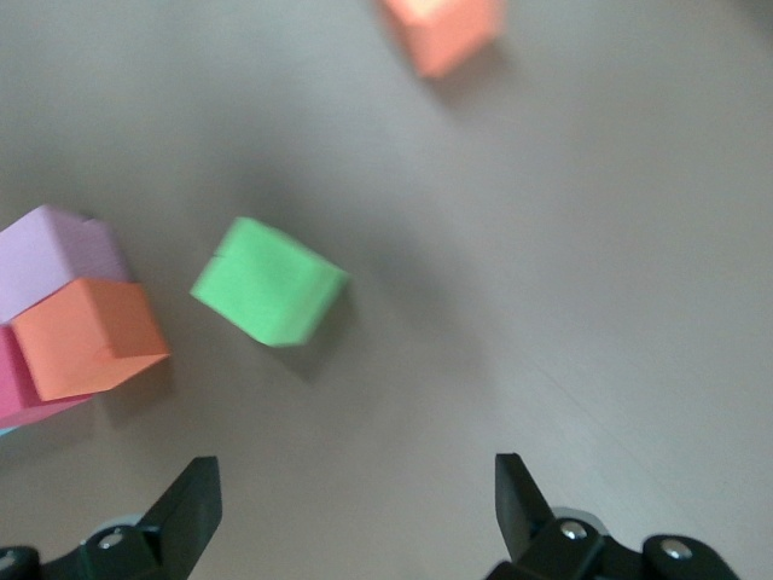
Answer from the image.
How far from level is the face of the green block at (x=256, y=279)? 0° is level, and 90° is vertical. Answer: 1 deg
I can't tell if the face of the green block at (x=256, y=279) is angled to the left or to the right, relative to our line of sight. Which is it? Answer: left
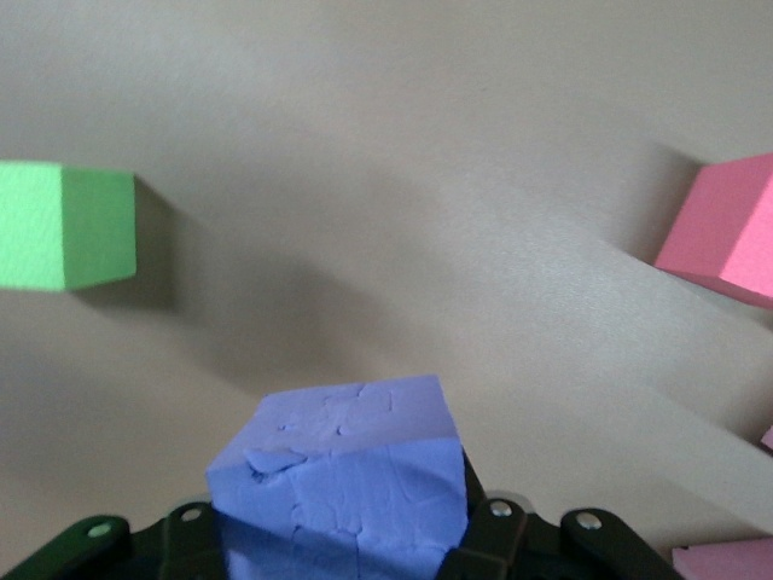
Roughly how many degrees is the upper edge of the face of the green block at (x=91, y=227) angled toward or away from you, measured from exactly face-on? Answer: 1 deg toward
